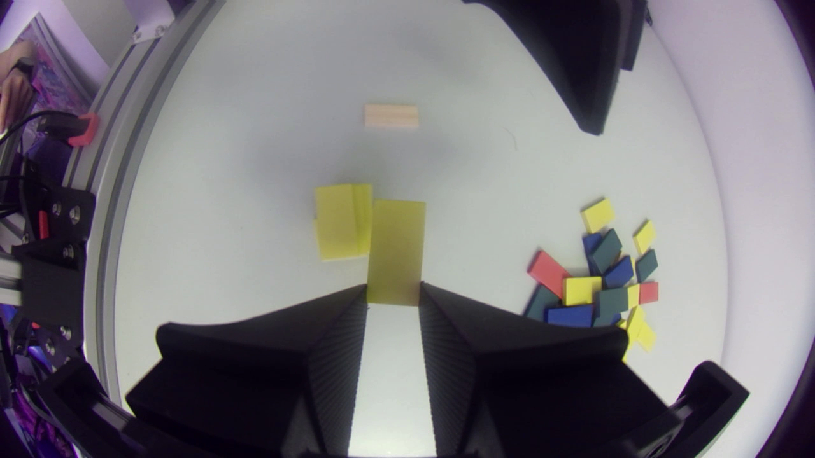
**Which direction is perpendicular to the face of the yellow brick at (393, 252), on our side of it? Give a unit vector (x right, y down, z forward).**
[0.04, -0.13, -0.99]

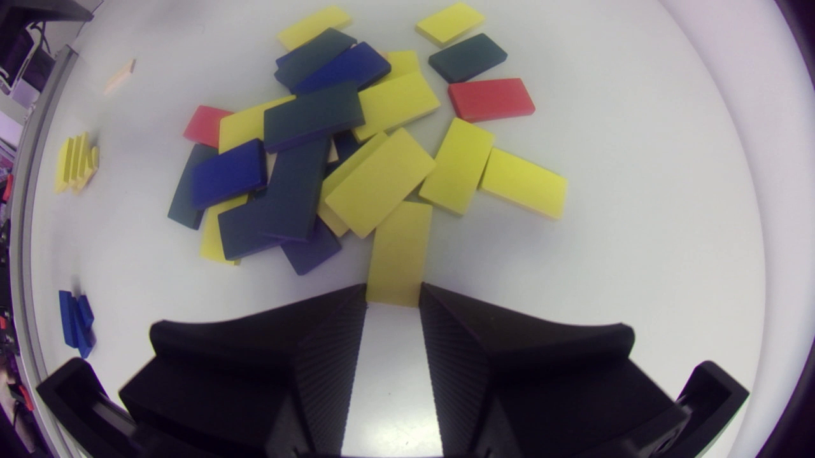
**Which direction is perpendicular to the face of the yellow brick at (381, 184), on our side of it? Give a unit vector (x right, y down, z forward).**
[0.19, 0.01, -0.98]

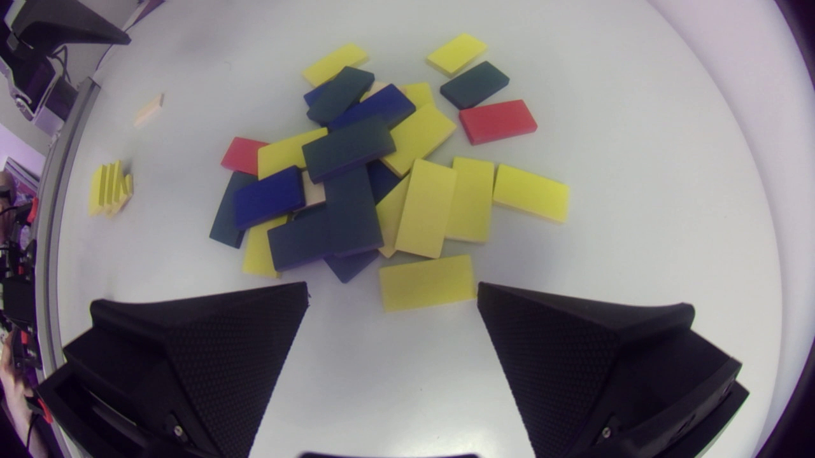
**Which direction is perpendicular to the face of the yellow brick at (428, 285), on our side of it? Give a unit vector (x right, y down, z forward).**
[-0.05, -0.23, -0.97]

